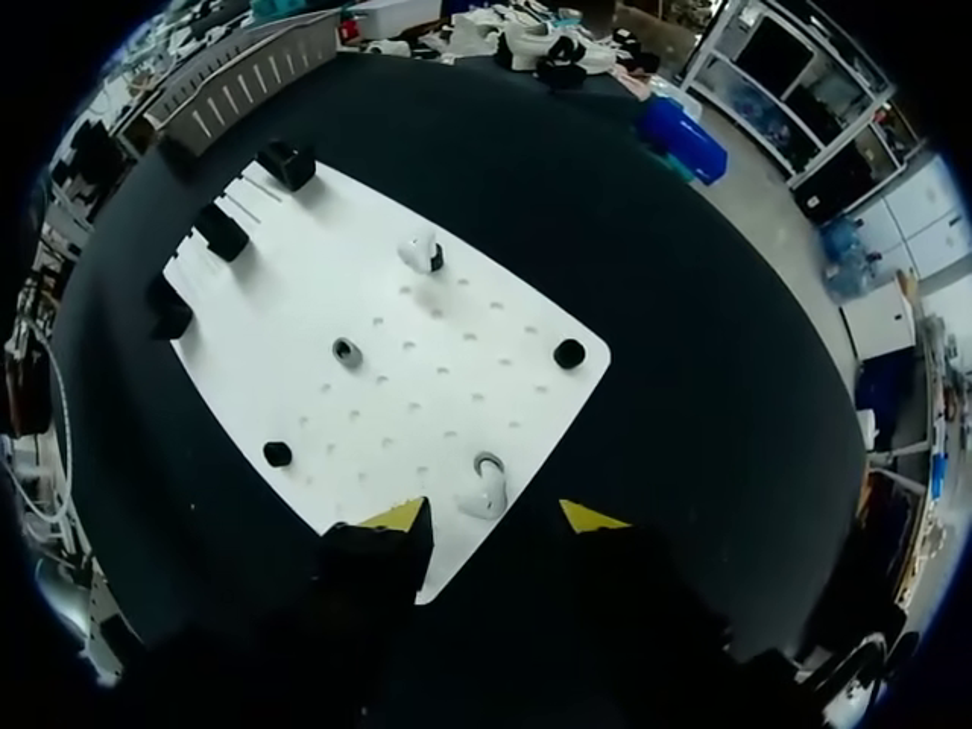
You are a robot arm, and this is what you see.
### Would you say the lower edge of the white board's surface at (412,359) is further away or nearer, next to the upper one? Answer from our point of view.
nearer

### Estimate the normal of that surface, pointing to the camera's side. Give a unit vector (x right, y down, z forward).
[0.05, -0.20, -0.98]

